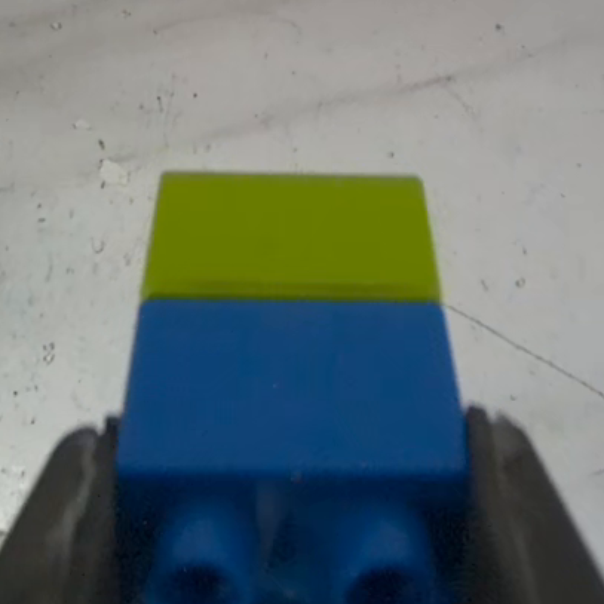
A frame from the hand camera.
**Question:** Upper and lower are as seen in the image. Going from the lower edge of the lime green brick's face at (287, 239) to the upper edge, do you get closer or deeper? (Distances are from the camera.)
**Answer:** Deeper.

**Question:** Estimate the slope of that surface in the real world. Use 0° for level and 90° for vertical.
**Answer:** 54 deg.

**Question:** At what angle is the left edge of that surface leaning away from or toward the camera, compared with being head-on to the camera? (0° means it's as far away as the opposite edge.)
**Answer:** 1 deg away from the camera.

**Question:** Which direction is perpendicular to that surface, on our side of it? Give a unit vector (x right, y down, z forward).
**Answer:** x=0.00, y=-0.71, z=-0.70

